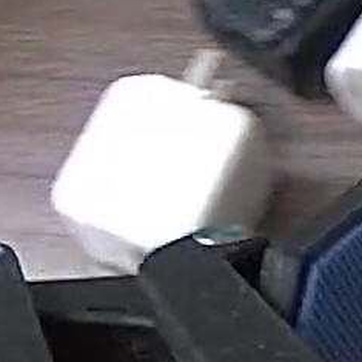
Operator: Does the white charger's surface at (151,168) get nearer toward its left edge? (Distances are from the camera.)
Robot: no
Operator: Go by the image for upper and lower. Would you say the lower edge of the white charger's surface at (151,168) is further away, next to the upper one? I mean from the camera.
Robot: no
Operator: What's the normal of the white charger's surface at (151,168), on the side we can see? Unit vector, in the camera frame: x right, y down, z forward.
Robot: (-0.31, -0.48, -0.82)
